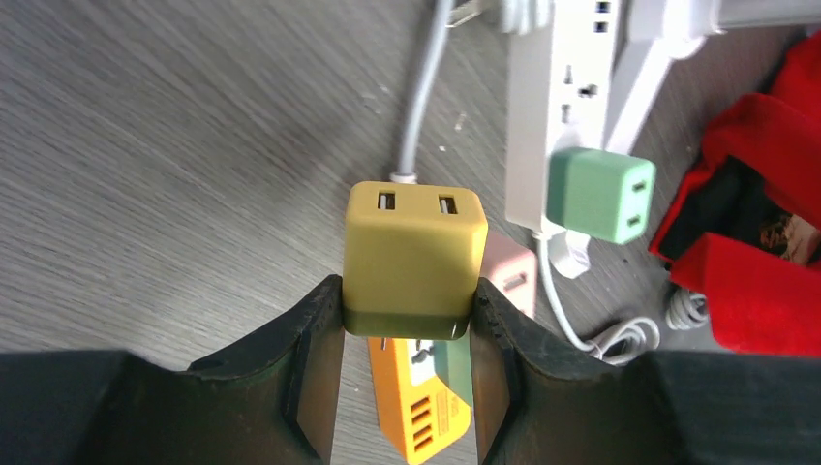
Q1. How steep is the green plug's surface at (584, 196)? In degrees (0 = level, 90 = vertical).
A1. 90 deg

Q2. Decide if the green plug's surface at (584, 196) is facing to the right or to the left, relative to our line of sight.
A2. Left

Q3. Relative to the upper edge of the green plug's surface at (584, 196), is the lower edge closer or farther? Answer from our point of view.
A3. Farther

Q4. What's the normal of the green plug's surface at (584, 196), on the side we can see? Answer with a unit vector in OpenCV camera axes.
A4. [-0.84, 0.24, -0.49]

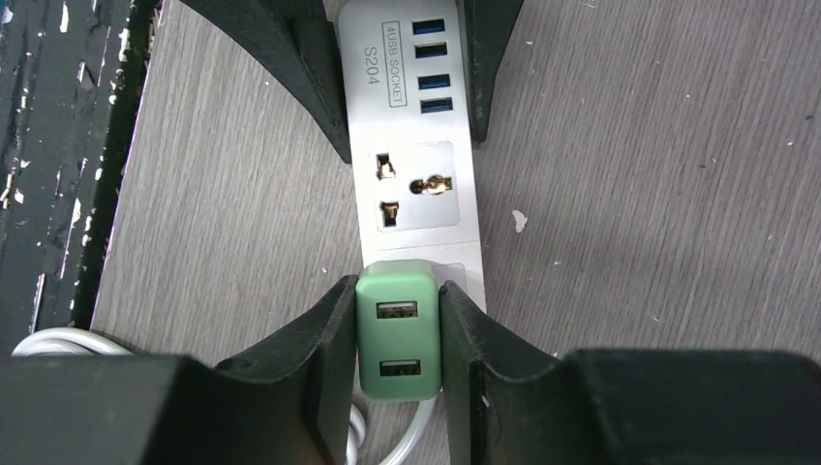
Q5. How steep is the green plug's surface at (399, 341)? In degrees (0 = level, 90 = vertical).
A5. 4 deg

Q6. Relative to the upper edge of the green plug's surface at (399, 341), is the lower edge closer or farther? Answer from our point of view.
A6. Farther

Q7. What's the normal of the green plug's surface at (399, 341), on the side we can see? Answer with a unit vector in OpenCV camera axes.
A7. [0.06, 0.08, -0.99]

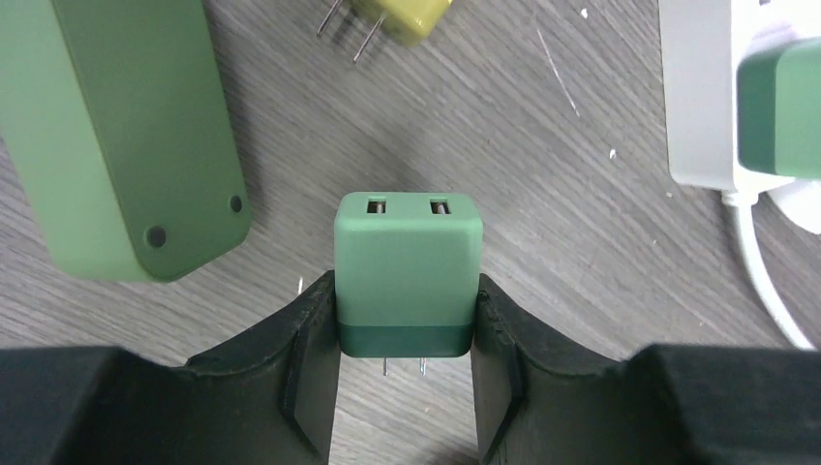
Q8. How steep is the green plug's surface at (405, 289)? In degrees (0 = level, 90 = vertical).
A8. 11 deg

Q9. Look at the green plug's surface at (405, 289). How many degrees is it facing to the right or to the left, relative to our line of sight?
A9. 0 deg

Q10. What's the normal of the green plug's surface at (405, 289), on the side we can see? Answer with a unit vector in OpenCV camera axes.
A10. [0.02, 0.31, -0.95]

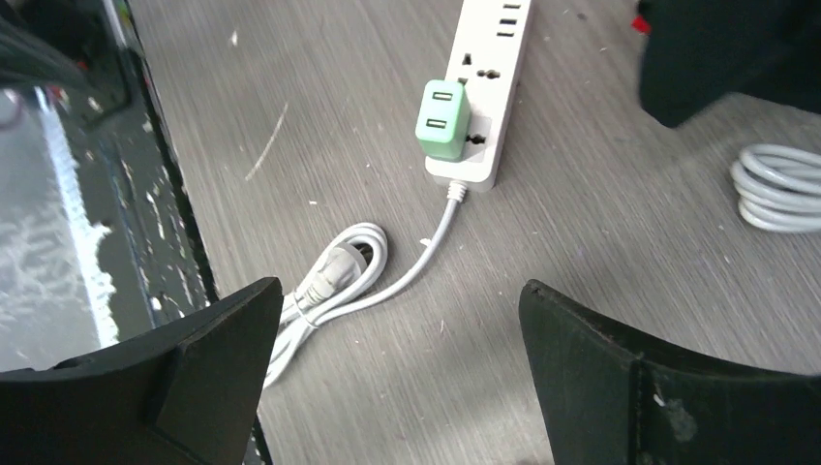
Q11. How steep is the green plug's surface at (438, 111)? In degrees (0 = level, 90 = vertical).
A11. 2 deg

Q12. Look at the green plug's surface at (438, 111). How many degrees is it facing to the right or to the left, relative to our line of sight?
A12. Left by 13 deg

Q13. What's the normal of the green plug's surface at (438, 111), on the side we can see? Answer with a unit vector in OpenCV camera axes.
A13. [-0.26, -0.10, -0.96]

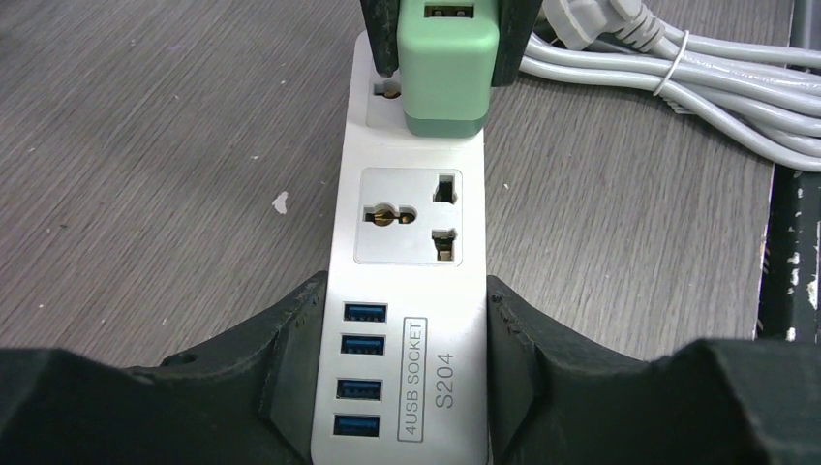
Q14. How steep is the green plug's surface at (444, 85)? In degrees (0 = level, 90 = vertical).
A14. 87 deg

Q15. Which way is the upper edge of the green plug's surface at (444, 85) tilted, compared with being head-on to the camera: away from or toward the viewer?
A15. Toward

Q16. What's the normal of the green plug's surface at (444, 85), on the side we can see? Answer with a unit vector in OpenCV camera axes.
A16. [-0.06, 0.93, -0.37]

